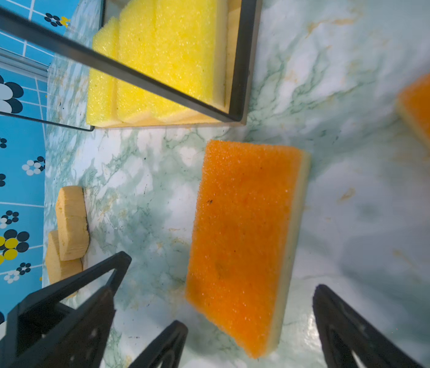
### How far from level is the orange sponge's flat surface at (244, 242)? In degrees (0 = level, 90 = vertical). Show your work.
Normal (right, down, forward): x=-0.65, y=-0.03, z=-0.76
Up: x=-0.65, y=-0.03, z=-0.76
Result: 0 deg

